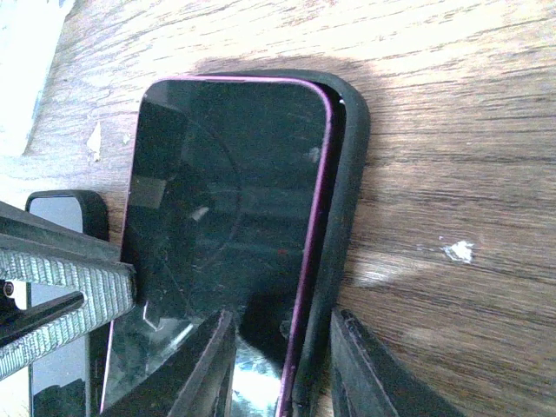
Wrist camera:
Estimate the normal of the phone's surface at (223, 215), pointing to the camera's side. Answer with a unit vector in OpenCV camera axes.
[-0.50, 0.01, -0.86]
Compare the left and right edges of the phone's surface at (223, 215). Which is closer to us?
Right
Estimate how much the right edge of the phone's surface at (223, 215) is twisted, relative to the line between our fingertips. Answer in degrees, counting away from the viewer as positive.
-30
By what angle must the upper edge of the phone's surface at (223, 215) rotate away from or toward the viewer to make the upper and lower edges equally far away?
Turn it 2° away from the viewer
